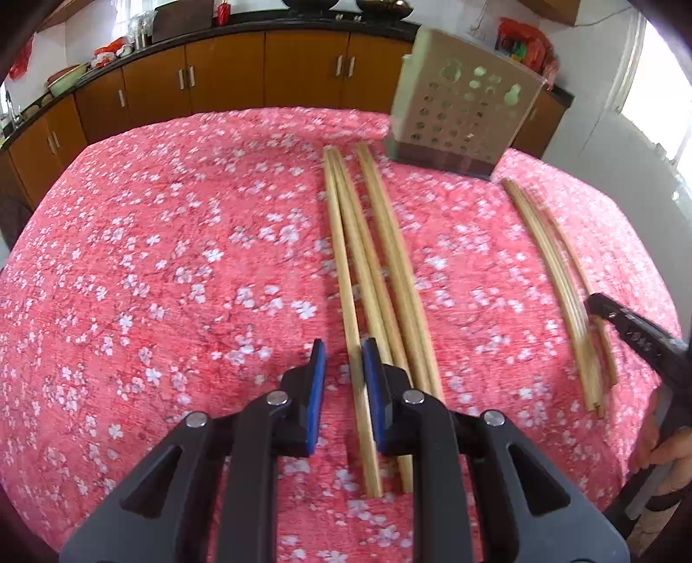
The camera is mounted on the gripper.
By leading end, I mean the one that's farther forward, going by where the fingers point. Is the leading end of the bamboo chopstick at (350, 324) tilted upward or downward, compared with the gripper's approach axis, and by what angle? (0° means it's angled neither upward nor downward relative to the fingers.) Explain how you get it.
Ends: upper (325, 148); lower (374, 498)
Axis, lower to upper (right, down, forward): x=-0.12, y=-0.83, z=0.54
Fingers: x=-0.01, y=-0.26, z=0.97
Result: Up by 42°

